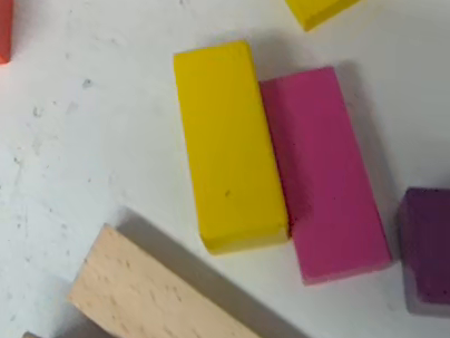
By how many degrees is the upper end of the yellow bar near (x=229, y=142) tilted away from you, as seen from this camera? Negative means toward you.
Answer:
16
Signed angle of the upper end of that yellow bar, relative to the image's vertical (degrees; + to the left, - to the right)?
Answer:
9
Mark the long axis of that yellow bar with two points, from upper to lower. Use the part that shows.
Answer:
(x=214, y=45) and (x=246, y=249)
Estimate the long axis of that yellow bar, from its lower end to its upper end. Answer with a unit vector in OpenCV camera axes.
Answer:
(-0.15, -0.96, 0.25)
